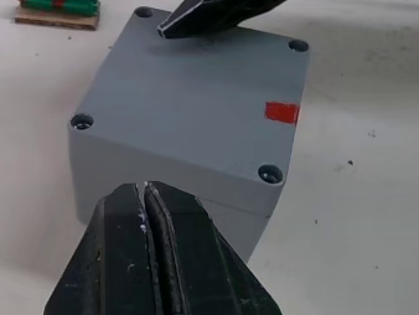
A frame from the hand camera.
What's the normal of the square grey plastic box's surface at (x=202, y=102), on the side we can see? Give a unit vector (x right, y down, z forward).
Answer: x=0.16, y=-0.60, z=-0.79
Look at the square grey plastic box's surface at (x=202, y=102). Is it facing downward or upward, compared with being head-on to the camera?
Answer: up
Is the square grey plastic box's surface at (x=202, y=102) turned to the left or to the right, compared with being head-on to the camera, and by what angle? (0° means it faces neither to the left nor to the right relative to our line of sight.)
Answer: right by 11°
